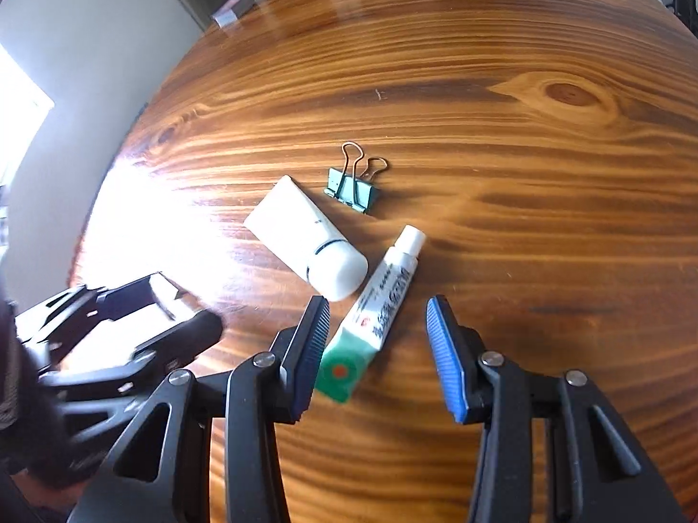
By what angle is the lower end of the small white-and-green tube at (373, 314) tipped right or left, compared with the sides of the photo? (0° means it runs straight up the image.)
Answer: 28 degrees left
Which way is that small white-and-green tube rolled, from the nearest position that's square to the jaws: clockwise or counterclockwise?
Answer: clockwise
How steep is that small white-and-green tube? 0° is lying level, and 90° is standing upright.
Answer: 4 degrees
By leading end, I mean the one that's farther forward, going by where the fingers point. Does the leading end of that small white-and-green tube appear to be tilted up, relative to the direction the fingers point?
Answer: yep
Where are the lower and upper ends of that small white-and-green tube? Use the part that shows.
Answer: (326, 397) and (417, 229)
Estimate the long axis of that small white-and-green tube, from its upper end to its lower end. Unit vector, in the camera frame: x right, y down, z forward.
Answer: [-0.49, 0.86, -0.17]
